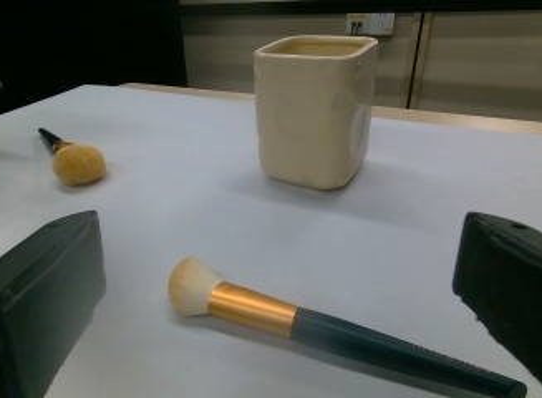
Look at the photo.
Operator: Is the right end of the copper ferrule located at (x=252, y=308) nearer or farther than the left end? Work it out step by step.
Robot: Ends: right (x=293, y=323); left (x=211, y=295)
Axis, left to right (right, down, forward): [0.93, 0.20, -0.29]
Result: Nearer
